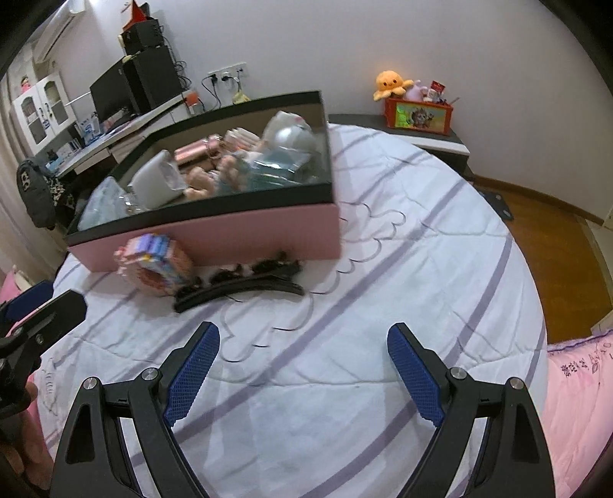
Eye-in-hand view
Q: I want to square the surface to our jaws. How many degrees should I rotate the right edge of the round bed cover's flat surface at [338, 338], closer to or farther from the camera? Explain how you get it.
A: Normal (right, down, forward): (-0.14, -0.63, -0.76)
Line between the fingertips: (1.00, 0.00, 0.02)
Result: turn it farther from the camera by 9 deg
